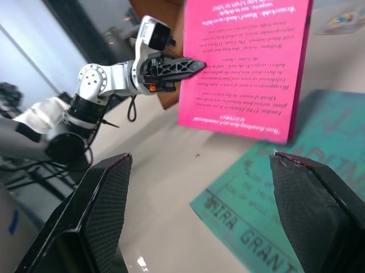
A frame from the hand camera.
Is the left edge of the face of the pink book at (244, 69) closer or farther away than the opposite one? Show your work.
Normal (right, down, forward): x=-0.65, y=0.10, z=-0.76
Result: Farther away

